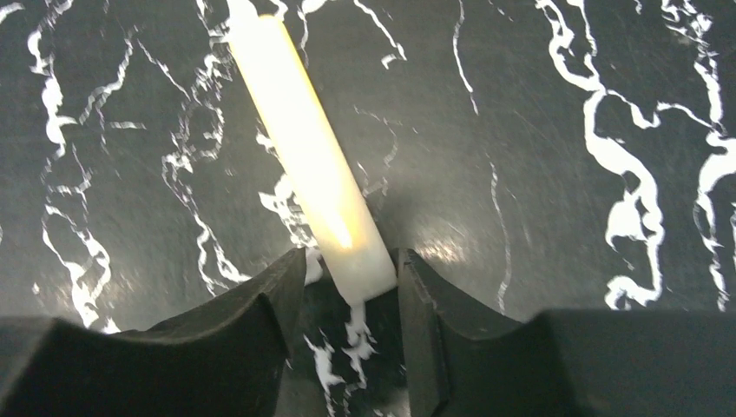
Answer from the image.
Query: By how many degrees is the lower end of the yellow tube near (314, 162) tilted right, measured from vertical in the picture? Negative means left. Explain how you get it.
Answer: Ends: lower (375, 296); upper (244, 8)
Result: 24
